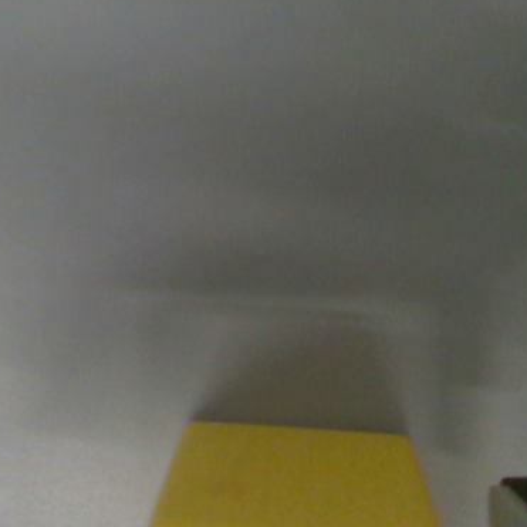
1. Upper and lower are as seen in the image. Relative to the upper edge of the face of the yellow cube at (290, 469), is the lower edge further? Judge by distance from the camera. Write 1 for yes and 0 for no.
0
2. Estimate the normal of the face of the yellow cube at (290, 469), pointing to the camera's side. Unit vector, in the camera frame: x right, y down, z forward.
x=0.04, y=-0.98, z=-0.20
